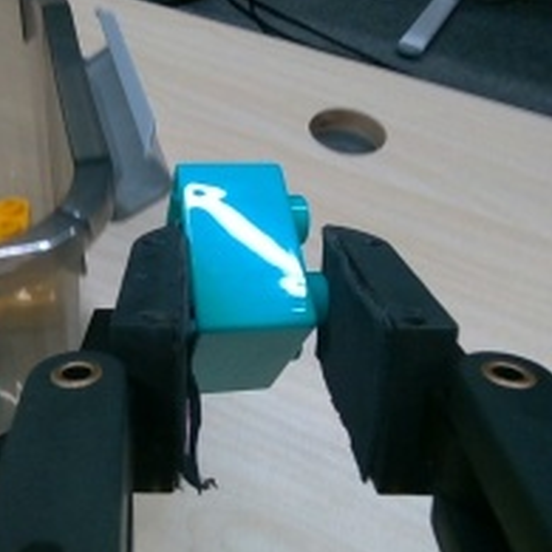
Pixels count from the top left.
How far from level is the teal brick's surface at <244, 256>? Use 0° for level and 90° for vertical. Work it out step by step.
Normal (right, down, forward): x=0.10, y=-0.51, z=-0.85
Up: x=0.13, y=-0.63, z=-0.76
Result: 9°.
